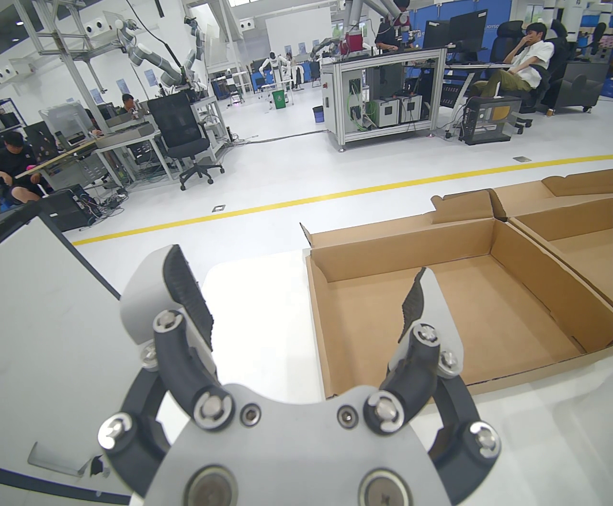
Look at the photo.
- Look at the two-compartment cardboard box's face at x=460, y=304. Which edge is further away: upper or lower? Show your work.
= Normal (right, down, forward): [-0.15, -0.77, -0.62]
Result: Upper
